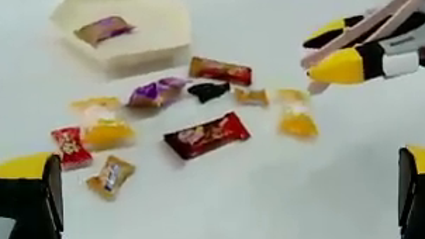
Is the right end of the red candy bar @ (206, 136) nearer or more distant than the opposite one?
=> more distant
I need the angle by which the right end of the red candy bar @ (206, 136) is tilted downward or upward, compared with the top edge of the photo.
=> 20 deg upward
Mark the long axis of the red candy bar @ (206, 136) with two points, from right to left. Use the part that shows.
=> (244, 122) and (167, 150)
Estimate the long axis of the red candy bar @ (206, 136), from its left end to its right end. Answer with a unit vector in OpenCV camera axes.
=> (0.79, -0.28, 0.54)
